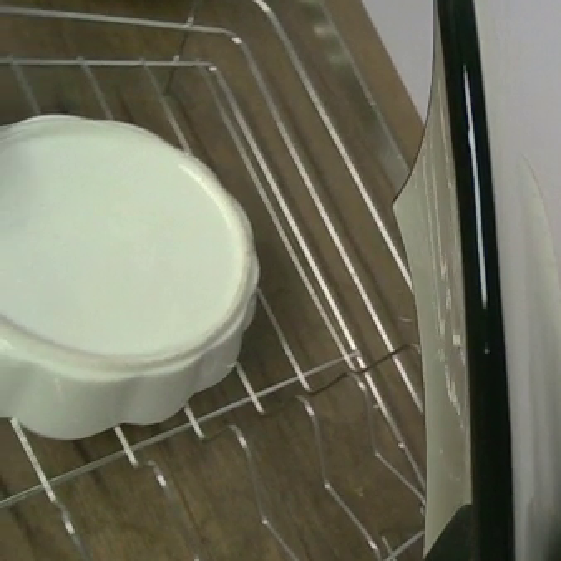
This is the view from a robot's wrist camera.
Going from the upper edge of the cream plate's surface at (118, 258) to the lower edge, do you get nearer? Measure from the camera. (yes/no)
Yes.

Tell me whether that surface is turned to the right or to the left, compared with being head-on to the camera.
To the right.

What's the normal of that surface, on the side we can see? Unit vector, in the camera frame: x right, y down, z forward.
(0.42, -0.40, -0.82)

